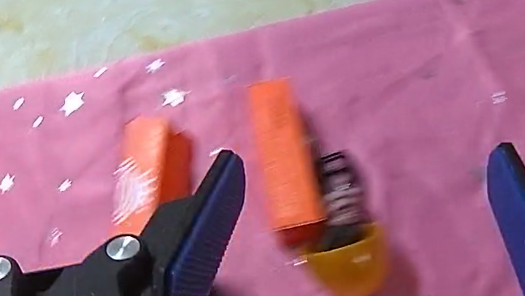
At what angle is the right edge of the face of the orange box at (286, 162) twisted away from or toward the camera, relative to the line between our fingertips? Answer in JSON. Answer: {"direction": "none", "degrees": 0}
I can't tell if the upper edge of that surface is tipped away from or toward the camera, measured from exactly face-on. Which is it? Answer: away
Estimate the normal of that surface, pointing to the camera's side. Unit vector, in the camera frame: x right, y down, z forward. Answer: (-0.16, -0.50, -0.85)
